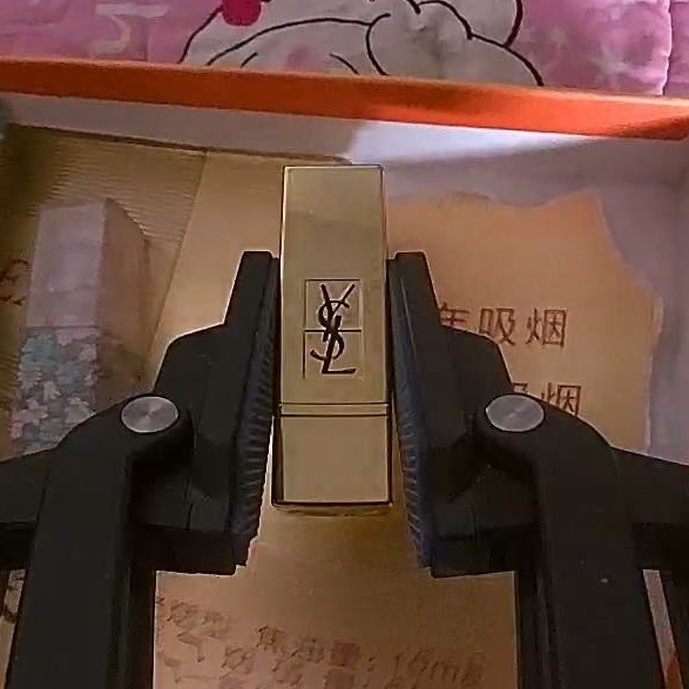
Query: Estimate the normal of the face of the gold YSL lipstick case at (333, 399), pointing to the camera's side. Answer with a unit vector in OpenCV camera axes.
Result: [-0.16, -0.30, -0.94]
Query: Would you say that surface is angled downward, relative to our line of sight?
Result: no
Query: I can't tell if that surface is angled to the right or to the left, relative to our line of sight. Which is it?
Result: to the left
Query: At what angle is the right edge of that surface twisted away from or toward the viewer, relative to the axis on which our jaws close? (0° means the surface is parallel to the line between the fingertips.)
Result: 10 degrees toward the viewer
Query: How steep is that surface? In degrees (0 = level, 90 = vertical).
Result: 6 degrees
